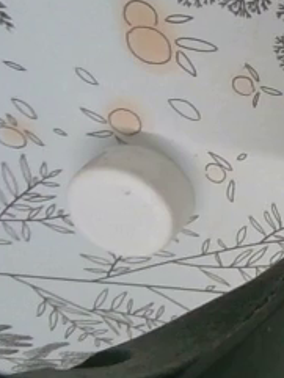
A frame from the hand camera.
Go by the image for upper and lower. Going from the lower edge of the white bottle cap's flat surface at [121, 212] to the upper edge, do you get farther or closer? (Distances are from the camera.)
Closer
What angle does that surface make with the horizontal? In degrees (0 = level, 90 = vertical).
2°
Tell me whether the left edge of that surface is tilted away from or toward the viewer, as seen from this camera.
Away
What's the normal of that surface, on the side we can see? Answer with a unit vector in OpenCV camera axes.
[-0.44, 0.48, -0.76]
